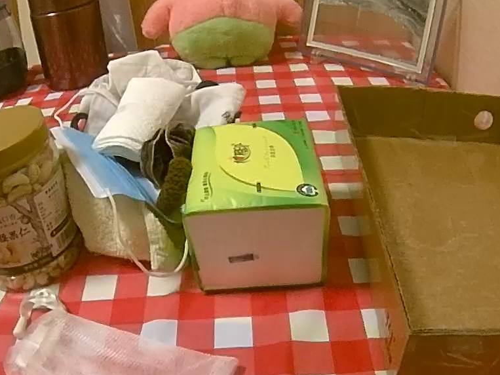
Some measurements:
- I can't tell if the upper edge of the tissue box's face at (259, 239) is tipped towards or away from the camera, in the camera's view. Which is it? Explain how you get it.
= Normal (right, down, forward): (0.02, 0.55, -0.83)
Result: towards the camera
